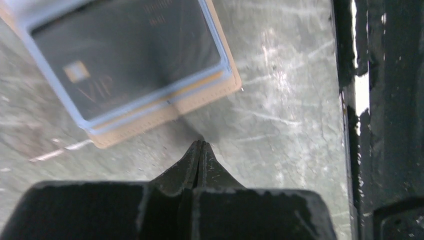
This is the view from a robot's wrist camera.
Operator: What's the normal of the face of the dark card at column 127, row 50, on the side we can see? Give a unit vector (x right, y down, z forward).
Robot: (0.08, 0.31, -0.95)
